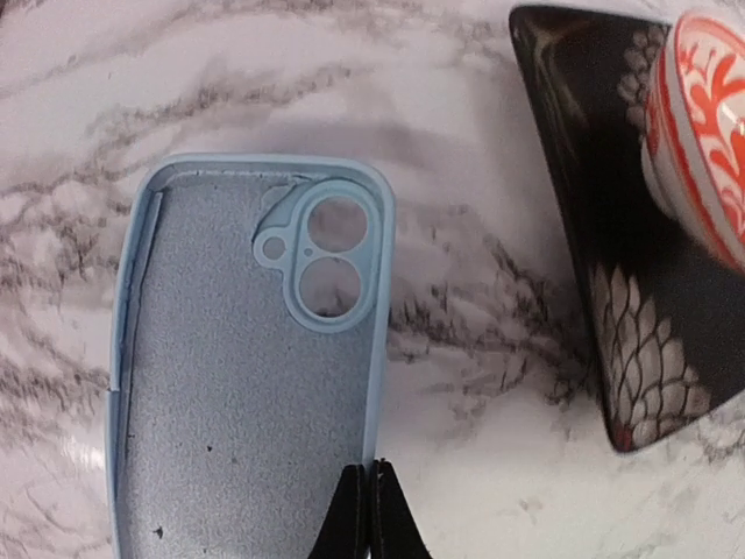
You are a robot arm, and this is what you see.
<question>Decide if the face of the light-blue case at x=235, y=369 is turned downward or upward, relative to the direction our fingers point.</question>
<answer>up</answer>
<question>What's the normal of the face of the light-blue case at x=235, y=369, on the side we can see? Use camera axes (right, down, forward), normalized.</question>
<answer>(0.01, -0.16, -0.99)</answer>
